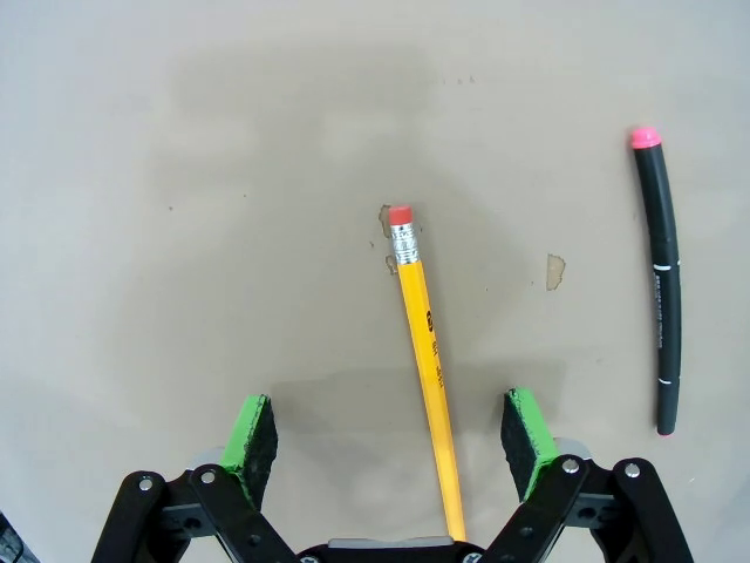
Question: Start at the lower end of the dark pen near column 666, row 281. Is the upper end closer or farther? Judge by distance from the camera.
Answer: closer

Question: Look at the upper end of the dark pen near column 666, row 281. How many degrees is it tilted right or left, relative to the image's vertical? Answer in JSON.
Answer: {"direction": "left", "degrees": 4}

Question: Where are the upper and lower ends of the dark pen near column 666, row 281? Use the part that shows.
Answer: column 644, row 127 and column 664, row 435

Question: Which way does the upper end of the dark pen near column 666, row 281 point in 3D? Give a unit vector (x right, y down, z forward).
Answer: (-0.33, -0.90, -0.29)

